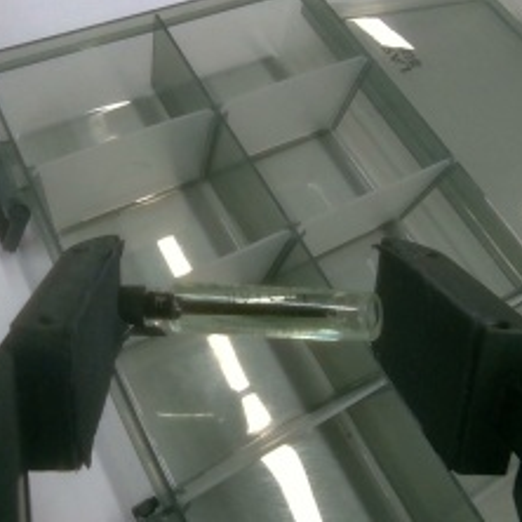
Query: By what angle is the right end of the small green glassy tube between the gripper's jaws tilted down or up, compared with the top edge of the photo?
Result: 2 deg down
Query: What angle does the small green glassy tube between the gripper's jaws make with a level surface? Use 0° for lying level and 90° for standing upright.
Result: 10 deg
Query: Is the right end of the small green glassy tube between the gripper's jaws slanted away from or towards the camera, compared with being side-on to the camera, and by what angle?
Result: 0 deg
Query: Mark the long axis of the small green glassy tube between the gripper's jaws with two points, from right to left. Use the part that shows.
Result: column 379, row 316 and column 120, row 309
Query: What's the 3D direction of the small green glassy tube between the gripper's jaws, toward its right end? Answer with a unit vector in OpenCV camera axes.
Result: x=1.00, y=0.02, z=0.03
